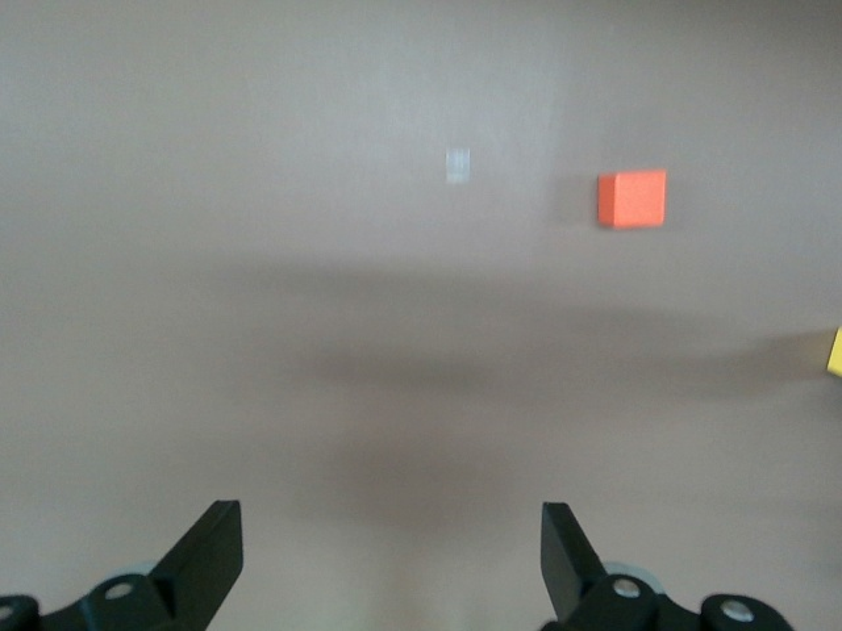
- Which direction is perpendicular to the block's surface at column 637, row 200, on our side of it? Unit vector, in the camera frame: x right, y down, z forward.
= (-0.02, 0.29, -0.96)
